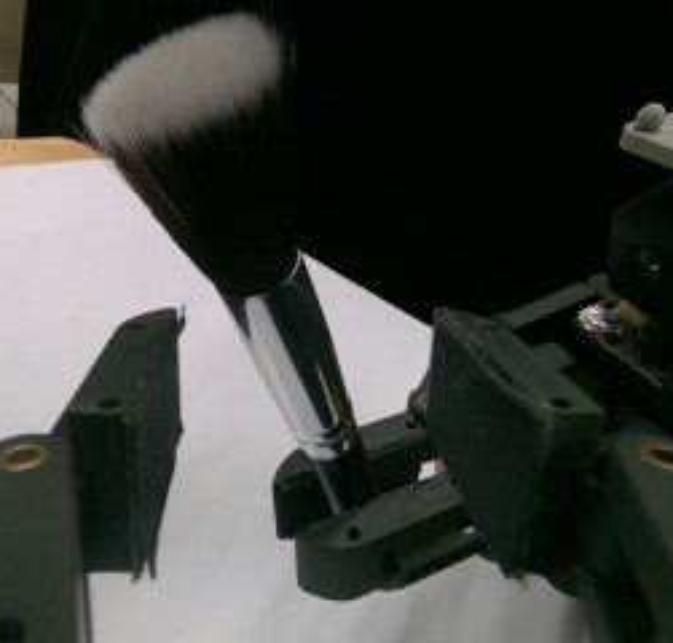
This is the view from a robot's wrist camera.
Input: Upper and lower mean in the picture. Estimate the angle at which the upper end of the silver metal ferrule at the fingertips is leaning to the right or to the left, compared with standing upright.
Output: 30° left
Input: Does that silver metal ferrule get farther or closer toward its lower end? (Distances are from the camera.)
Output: farther
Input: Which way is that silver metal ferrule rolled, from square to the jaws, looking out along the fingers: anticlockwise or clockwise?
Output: anticlockwise
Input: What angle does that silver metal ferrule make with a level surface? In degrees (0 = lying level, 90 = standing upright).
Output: 52°
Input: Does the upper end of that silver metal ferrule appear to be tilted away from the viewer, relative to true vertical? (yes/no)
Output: no
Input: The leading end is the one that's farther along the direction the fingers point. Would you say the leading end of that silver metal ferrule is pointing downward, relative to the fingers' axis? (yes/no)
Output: yes
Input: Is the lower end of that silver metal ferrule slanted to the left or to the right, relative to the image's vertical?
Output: right
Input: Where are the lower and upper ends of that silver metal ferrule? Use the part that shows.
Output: (336, 457) and (265, 272)
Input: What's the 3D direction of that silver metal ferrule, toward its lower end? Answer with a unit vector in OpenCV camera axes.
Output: [0.19, 0.67, 0.72]
